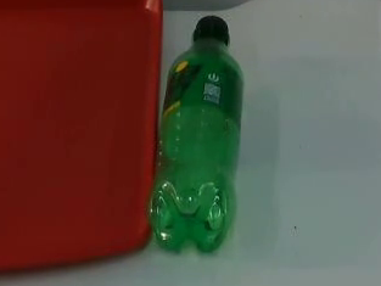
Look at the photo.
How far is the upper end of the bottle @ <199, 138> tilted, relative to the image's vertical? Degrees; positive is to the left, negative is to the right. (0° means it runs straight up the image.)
-7
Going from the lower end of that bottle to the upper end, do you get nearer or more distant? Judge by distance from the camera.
more distant
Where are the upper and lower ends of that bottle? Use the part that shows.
<213, 16> and <186, 251>
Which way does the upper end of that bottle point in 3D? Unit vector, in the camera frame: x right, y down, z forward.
[0.09, -0.72, 0.69]
